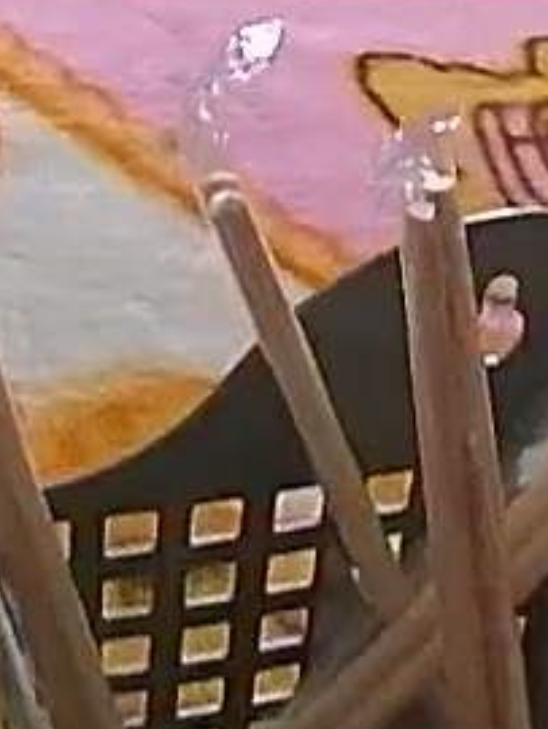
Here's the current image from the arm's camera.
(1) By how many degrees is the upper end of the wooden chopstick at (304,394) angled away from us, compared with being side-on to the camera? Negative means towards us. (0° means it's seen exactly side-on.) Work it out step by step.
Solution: Ends: upper (217,176); lower (395,609)
Axis, lower to upper (right, down, forward): [-0.34, -0.84, -0.43]
Result: -27
